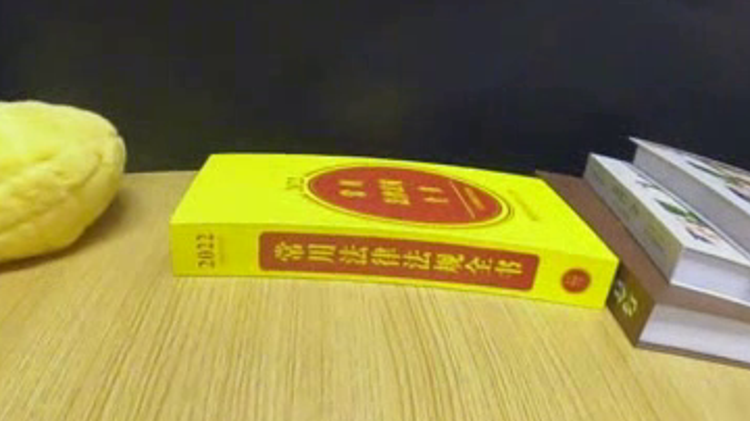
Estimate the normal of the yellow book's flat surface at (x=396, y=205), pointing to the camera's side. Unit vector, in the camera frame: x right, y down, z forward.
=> (0.09, -0.93, -0.35)
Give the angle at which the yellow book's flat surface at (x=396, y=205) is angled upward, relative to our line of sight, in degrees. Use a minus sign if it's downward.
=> 70
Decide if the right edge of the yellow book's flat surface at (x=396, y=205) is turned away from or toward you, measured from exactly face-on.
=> Away.
